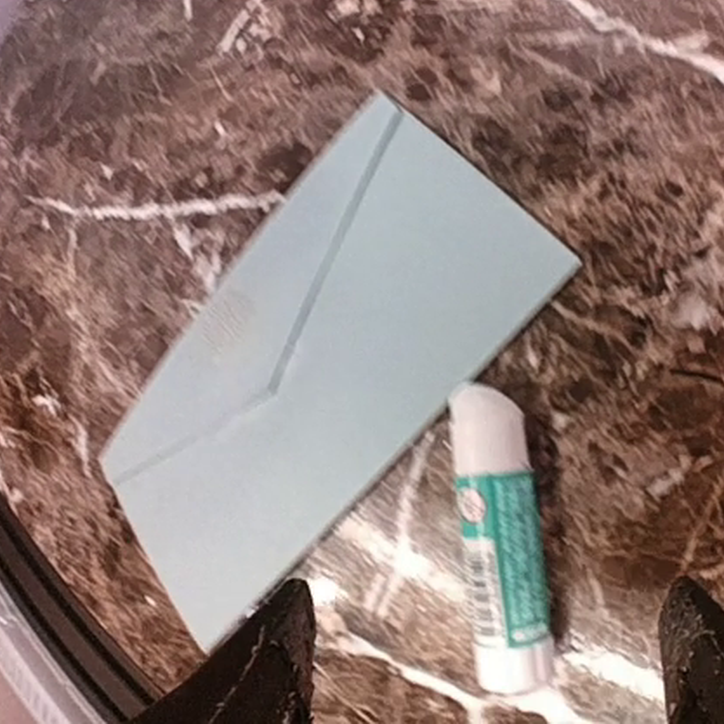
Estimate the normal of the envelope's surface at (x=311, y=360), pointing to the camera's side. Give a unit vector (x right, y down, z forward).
[-0.52, -0.11, -0.85]
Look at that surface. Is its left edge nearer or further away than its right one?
Further away.
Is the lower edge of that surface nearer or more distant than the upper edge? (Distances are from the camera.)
Nearer.
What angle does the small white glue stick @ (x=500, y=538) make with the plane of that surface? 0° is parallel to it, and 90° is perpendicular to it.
2 deg.
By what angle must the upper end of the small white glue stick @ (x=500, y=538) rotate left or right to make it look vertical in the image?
Turn it 6 deg right.
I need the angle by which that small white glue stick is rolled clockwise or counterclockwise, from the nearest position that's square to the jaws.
7 deg counterclockwise.
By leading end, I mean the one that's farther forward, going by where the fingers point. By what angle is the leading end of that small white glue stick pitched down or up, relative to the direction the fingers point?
49 deg up.
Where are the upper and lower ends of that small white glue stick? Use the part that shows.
(x=485, y=382) and (x=516, y=694)
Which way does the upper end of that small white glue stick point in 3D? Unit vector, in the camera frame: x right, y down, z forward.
[-0.05, -0.98, 0.20]
